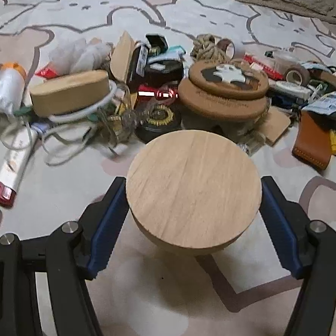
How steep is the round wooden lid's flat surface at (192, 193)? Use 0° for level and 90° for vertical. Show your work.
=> Normal (right, down, forward): [-0.02, -0.55, -0.84]
Up: [0.09, -0.57, -0.81]
Result: 7 deg.
